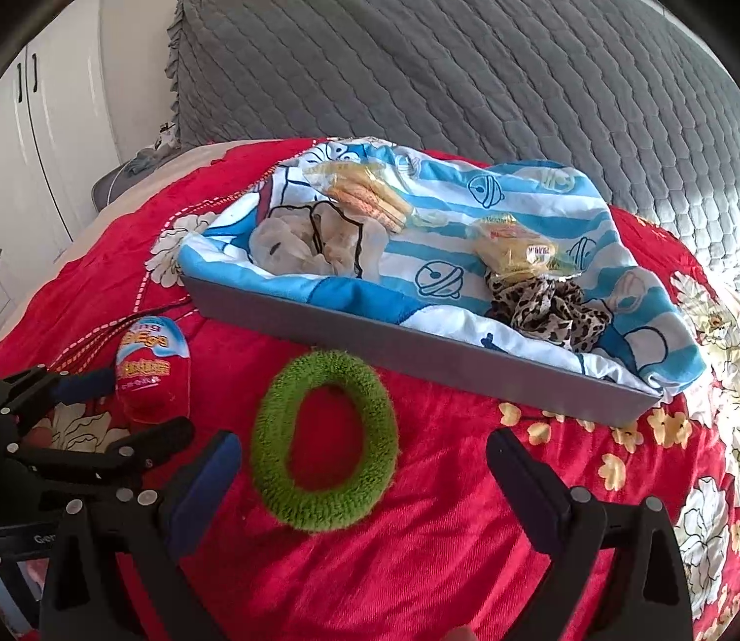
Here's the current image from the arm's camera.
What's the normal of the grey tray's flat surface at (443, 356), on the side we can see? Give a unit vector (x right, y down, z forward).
[-0.32, 0.68, -0.66]
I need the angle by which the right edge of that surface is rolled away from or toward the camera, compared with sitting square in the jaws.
Toward the camera by 19 degrees.
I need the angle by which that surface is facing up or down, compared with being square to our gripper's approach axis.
Down by 36 degrees.
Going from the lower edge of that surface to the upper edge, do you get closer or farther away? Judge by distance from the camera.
Closer.
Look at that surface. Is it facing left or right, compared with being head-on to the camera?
Left.
